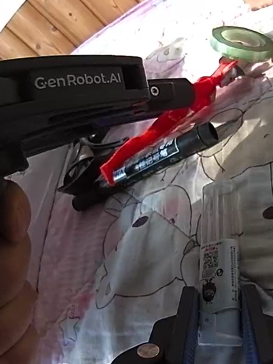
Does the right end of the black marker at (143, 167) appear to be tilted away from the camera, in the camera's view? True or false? False
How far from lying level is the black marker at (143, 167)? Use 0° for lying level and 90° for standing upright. 8°
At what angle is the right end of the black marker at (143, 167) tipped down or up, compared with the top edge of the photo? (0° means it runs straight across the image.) Up by 28°
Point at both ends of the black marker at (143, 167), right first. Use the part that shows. (216, 131) and (73, 207)
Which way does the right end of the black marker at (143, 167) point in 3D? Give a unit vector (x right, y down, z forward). [0.63, -0.31, -0.71]
